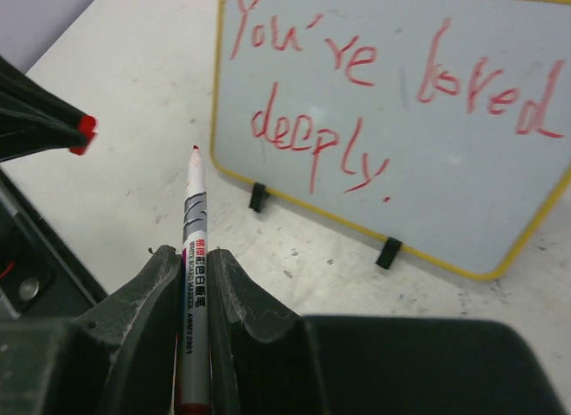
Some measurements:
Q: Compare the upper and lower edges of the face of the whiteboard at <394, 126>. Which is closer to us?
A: upper
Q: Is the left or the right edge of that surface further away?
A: left
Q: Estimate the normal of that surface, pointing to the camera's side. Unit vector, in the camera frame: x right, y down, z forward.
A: (-0.45, 0.44, -0.78)
